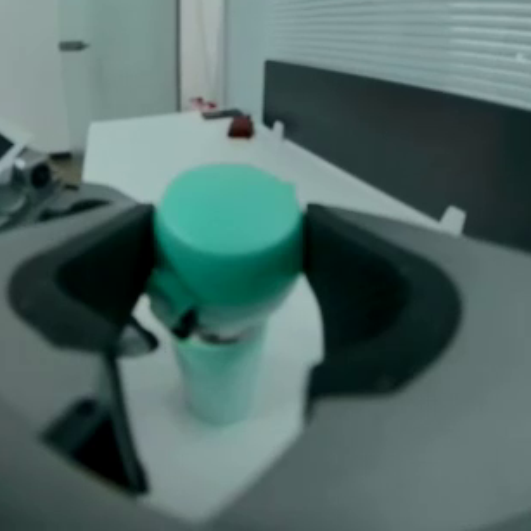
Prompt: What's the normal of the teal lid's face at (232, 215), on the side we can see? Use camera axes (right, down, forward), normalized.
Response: (0.14, -0.37, -0.92)

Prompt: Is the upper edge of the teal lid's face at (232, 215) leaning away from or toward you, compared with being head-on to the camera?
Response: Away from me.

